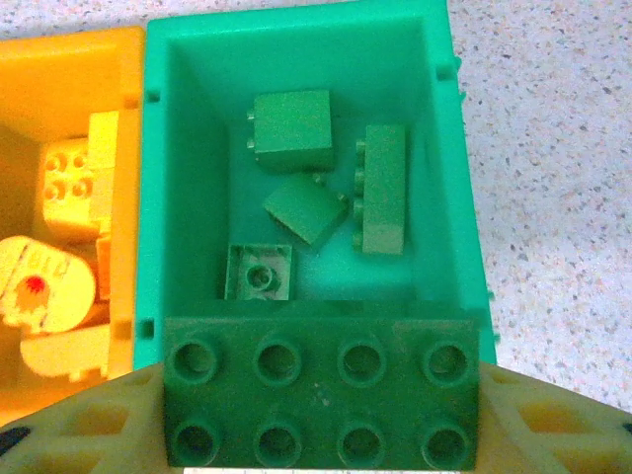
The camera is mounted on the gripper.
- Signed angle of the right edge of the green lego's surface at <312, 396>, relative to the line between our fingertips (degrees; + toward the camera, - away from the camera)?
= 1
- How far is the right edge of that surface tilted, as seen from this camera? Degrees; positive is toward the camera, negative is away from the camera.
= 3
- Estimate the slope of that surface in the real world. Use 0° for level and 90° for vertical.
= 14 deg
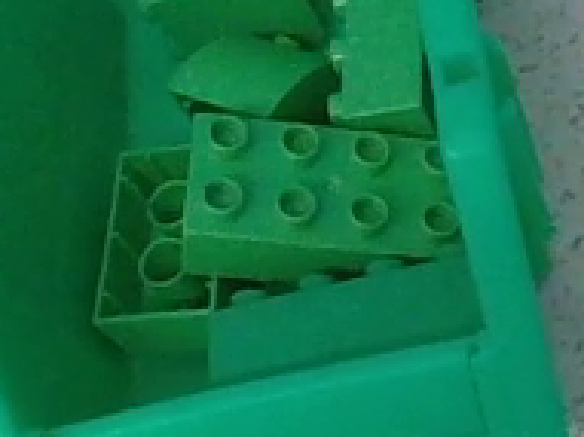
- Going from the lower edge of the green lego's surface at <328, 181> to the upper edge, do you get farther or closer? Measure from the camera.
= farther
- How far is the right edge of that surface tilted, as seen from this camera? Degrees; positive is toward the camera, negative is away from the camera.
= -6
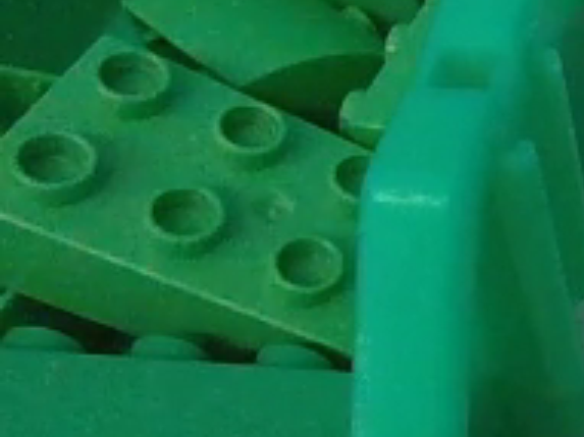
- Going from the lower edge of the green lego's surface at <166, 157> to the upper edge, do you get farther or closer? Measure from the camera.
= farther
